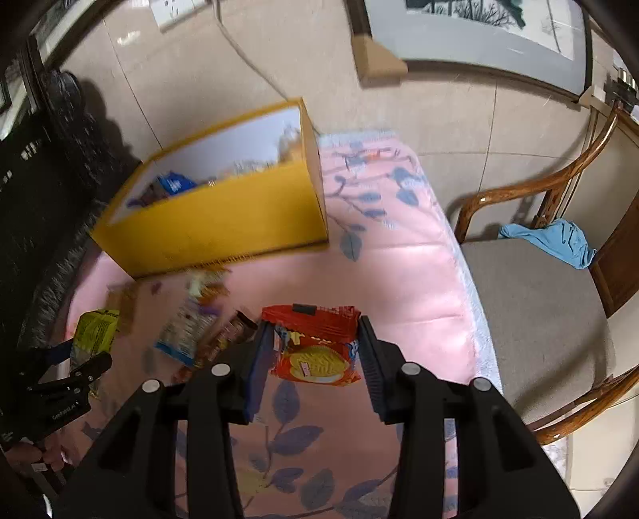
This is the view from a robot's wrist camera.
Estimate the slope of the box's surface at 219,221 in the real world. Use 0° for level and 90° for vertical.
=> 90°
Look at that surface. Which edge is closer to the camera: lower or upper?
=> upper
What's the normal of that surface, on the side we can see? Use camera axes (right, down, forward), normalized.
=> (0.06, 0.79, -0.61)
